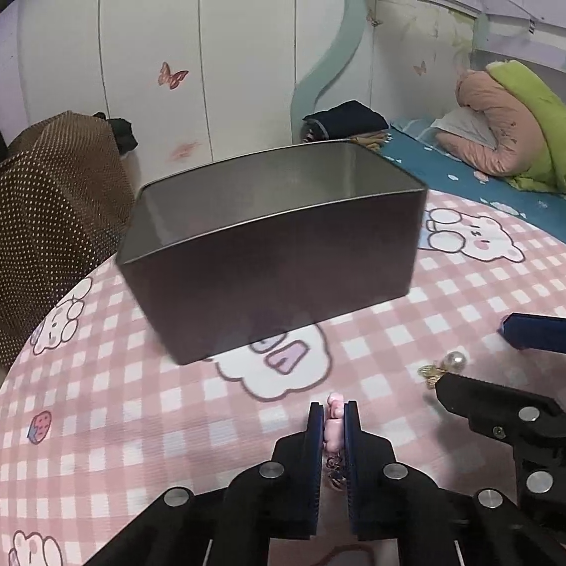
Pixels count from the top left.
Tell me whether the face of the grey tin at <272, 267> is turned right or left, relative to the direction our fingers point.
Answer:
right
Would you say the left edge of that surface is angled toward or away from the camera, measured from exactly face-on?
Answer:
toward
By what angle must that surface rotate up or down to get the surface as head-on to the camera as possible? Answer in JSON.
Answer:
{"turn": "up", "degrees": 36}
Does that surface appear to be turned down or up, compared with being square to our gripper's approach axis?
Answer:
down
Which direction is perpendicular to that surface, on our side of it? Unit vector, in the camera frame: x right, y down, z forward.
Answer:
x=0.26, y=0.61, z=-0.74
